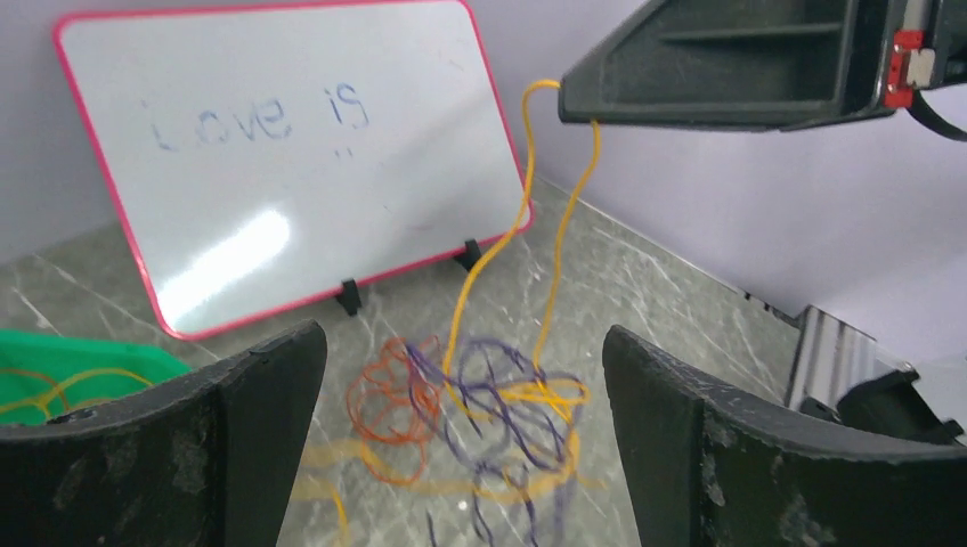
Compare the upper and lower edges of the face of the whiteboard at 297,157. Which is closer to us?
The lower edge
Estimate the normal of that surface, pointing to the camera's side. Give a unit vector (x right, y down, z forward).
(0.46, -0.08, -0.88)
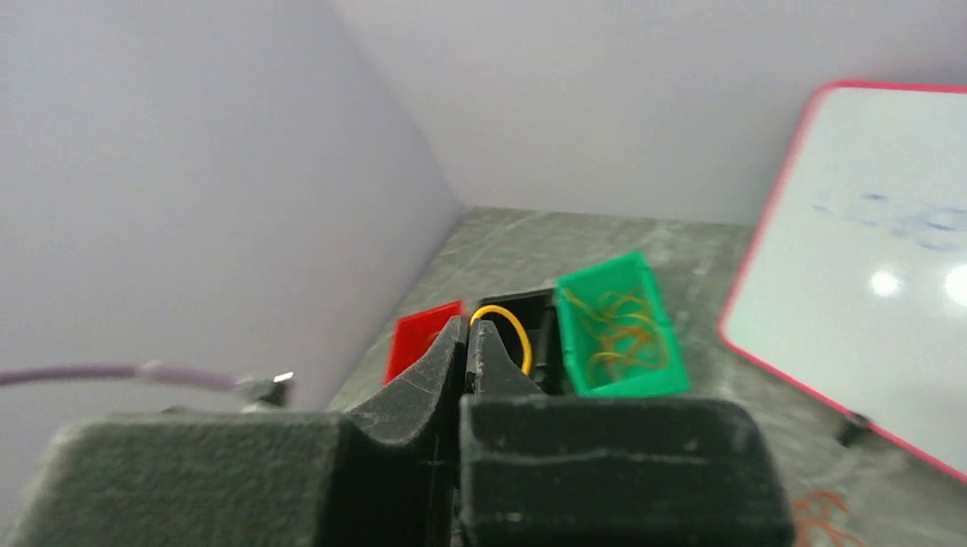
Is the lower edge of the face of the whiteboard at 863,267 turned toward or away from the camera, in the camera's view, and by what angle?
Toward the camera by 5 deg
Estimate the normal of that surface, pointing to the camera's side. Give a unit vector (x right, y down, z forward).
(-0.86, -0.08, -0.50)
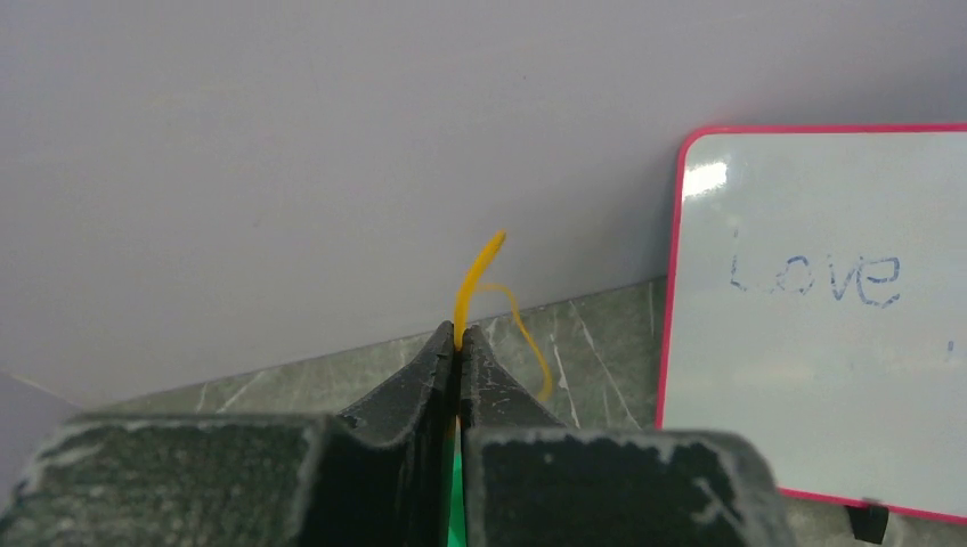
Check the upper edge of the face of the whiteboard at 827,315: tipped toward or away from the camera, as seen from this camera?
Toward the camera
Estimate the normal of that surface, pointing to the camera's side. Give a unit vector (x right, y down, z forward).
(-0.27, 0.13, -0.95)
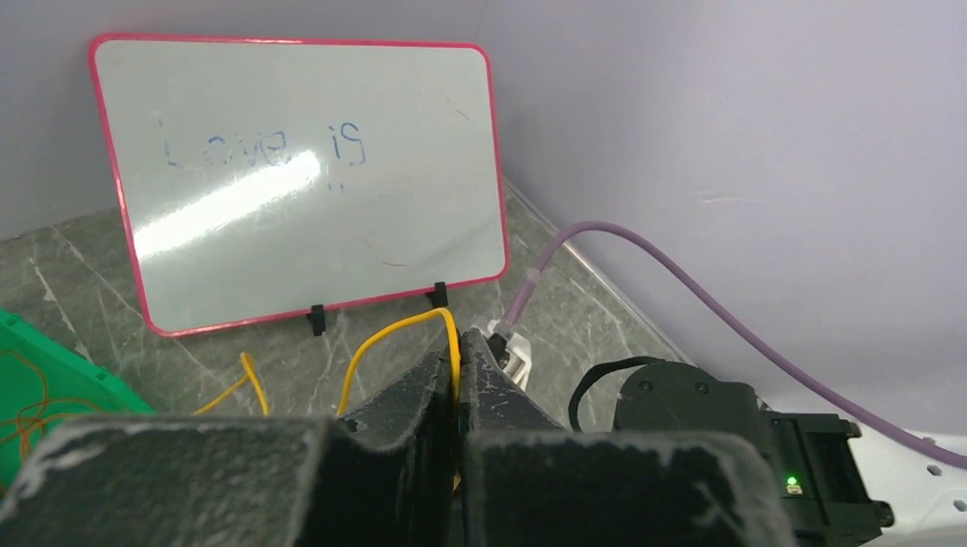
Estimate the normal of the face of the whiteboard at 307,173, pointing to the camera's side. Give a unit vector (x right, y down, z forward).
(0.42, 0.10, -0.90)
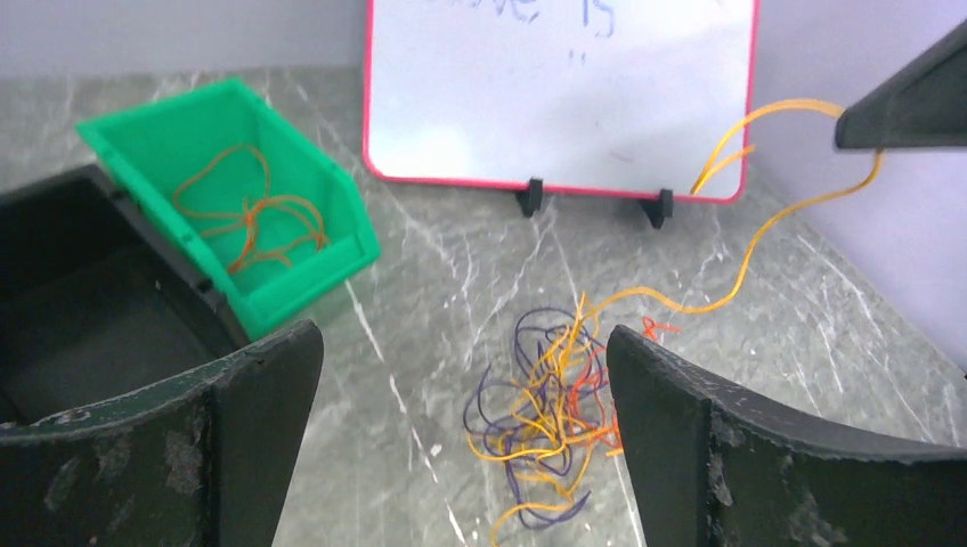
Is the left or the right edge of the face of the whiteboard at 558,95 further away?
The right edge
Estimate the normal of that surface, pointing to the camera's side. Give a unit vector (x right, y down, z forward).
(0.22, 0.07, -0.97)
